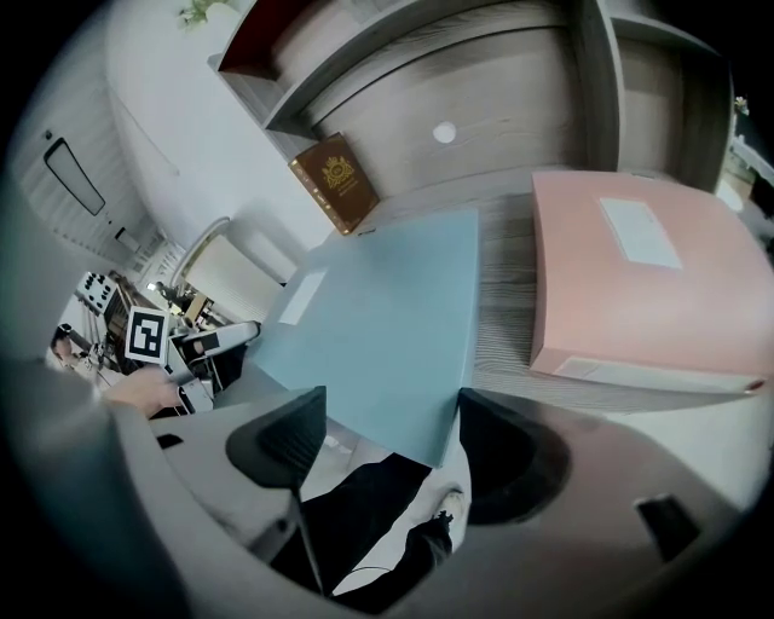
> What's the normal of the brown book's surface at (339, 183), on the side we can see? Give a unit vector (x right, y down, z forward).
x=0.74, y=0.21, z=-0.64
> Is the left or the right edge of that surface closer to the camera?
left
